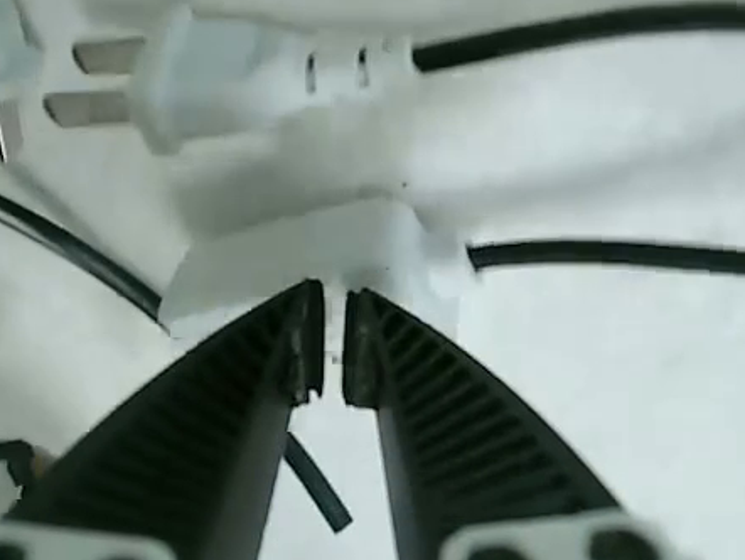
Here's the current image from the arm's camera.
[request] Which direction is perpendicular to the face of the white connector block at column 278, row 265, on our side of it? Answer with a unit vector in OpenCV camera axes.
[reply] (-0.42, -0.58, -0.70)
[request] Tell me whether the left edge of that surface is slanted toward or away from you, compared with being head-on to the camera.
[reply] away
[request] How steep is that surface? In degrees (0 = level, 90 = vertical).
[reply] 81 degrees
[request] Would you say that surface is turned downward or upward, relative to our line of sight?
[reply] up
